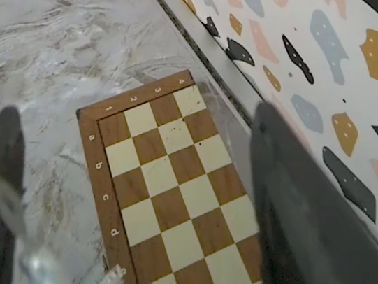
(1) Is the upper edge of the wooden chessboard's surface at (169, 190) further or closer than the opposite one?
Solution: further
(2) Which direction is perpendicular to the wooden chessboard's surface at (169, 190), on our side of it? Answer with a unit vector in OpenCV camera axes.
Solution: (-0.04, -0.51, -0.86)
